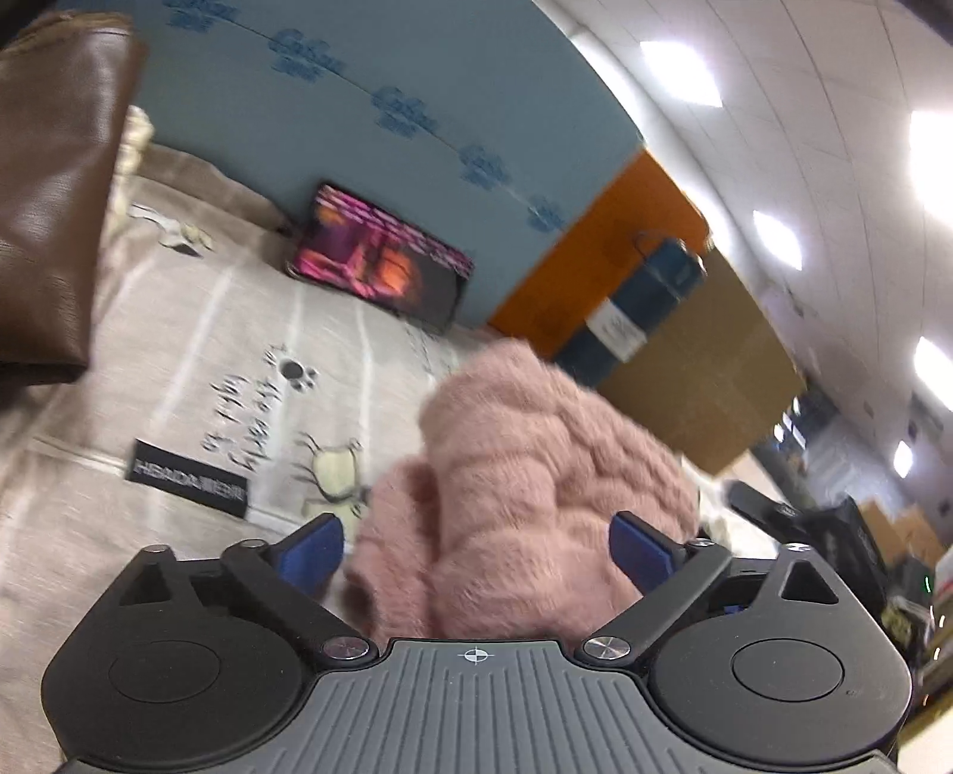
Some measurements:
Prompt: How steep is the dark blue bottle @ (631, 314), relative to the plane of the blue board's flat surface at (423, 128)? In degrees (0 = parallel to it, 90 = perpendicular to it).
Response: 1°

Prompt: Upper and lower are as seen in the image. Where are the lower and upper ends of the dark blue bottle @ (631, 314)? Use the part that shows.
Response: (571, 379) and (691, 248)

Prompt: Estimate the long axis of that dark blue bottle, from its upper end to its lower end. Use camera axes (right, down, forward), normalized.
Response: x=-0.60, y=0.71, z=0.38

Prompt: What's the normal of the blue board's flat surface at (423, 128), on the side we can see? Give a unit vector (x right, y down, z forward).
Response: x=0.42, y=0.67, z=-0.61

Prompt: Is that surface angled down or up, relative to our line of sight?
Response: down

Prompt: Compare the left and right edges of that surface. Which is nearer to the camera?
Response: the left edge

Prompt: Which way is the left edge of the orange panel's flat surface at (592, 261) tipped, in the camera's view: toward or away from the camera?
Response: toward the camera

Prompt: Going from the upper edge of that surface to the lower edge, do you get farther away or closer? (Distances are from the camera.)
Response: farther away

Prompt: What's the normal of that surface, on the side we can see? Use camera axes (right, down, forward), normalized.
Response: x=0.13, y=0.59, z=-0.80

